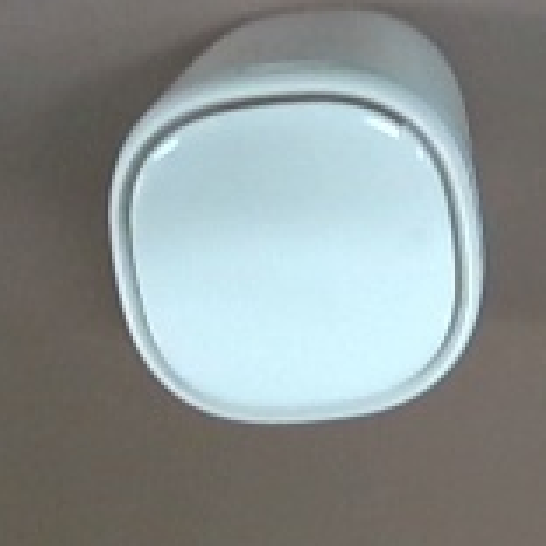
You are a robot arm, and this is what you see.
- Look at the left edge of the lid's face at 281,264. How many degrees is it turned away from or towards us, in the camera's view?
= 7° away.
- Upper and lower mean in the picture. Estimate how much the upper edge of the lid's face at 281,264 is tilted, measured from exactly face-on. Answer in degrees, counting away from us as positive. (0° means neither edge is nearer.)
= -25
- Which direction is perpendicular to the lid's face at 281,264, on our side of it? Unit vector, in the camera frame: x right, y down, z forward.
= x=-0.12, y=0.42, z=-0.90
